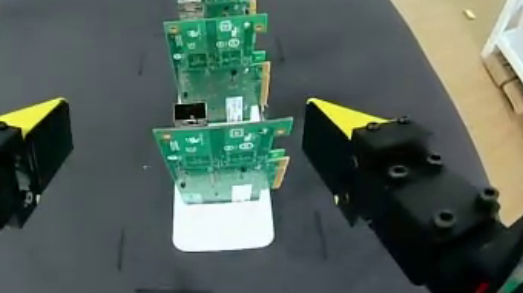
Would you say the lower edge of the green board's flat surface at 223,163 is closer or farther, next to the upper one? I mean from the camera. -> farther
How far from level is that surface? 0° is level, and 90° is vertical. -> 90 degrees
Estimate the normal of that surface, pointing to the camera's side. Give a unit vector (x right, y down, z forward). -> [0.12, 0.89, -0.45]
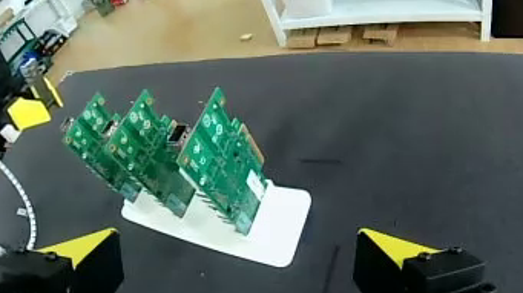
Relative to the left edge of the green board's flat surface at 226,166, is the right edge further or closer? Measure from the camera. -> further
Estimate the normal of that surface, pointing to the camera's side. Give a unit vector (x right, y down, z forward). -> [0.89, 0.08, -0.45]
